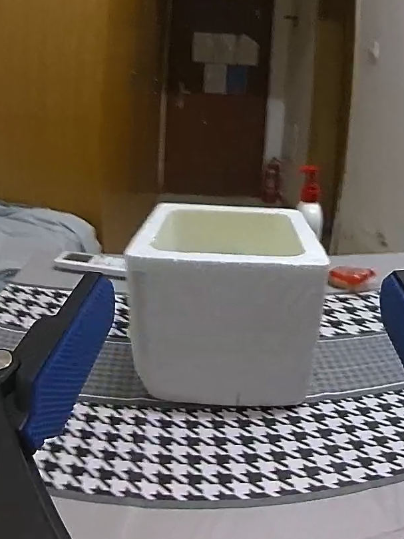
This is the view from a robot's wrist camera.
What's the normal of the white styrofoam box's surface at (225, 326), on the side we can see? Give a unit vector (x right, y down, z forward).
[-0.07, 0.40, -0.91]

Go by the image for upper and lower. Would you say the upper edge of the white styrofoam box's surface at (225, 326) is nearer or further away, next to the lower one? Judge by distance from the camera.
Nearer

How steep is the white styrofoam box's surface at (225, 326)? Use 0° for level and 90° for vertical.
90 degrees

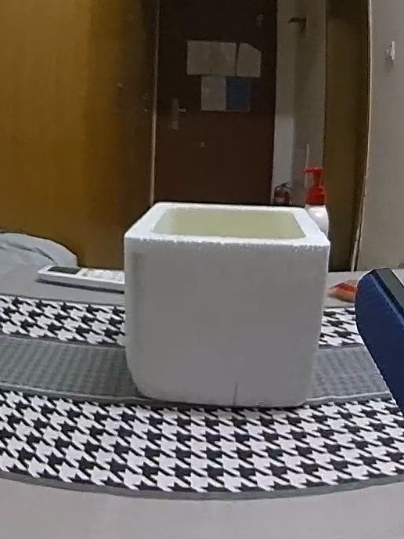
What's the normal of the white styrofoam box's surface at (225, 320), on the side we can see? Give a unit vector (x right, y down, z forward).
[-0.07, 0.30, -0.95]

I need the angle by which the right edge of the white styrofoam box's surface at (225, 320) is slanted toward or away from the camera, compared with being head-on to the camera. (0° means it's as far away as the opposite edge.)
Toward by 1 degree

